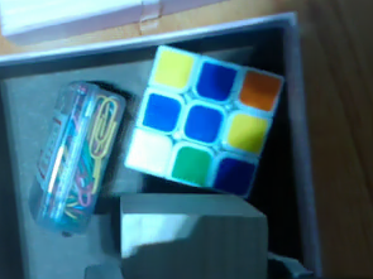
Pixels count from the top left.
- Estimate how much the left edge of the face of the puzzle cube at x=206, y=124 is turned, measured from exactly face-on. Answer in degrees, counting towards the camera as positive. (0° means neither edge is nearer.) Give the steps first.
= Normal (right, down, forward): (0.07, 0.04, -1.00)
Result: 6
